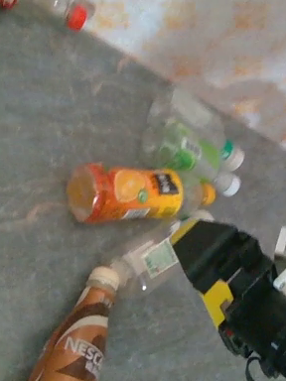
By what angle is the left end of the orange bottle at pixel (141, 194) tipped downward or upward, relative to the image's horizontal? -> 0°
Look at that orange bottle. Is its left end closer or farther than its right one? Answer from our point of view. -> closer
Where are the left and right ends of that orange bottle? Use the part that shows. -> (67, 194) and (215, 194)
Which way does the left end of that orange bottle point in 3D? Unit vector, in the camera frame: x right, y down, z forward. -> [-0.77, -0.01, -0.64]
